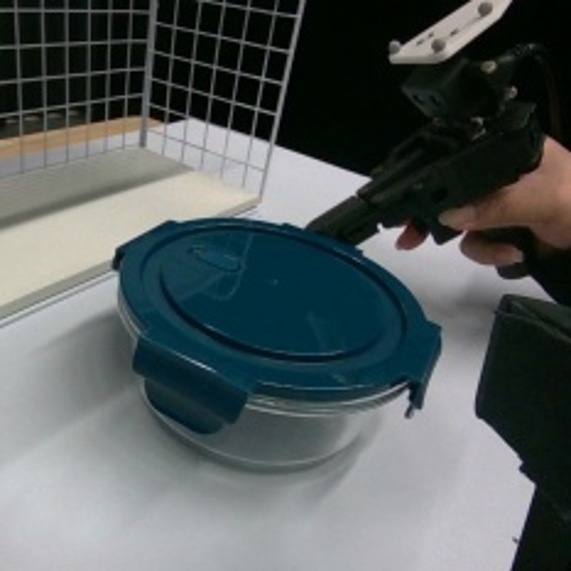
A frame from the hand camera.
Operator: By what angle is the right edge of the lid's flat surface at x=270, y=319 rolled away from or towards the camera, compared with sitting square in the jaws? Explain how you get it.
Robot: Normal (right, down, forward): x=0.23, y=-0.83, z=-0.50
Line between the fingertips: x=0.98, y=0.00, z=0.22
Result: Away by 7 degrees.
